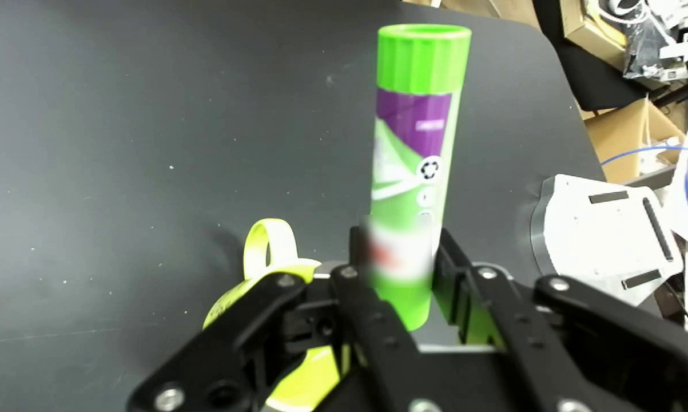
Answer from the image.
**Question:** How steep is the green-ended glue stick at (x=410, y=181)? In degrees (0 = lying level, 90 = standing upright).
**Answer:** 40 deg

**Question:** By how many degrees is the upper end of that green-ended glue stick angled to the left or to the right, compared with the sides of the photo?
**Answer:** right by 6 deg

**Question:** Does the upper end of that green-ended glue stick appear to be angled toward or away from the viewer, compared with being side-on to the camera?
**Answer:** toward

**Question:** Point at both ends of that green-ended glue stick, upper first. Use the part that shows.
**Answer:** (x=427, y=24) and (x=394, y=327)

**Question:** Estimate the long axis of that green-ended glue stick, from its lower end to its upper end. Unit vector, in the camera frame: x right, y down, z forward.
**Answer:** x=0.03, y=-0.91, z=-0.42

